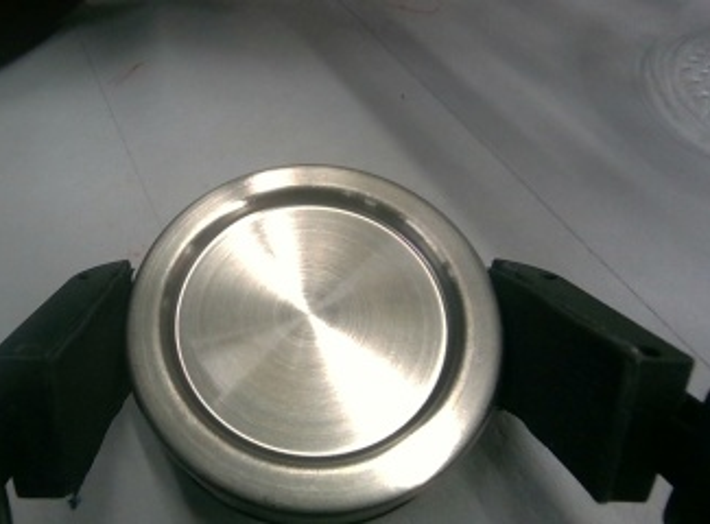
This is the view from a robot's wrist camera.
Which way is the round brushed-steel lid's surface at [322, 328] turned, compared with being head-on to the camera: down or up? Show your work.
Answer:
Normal (right, down, forward): x=0.08, y=-0.47, z=-0.88
Result: up
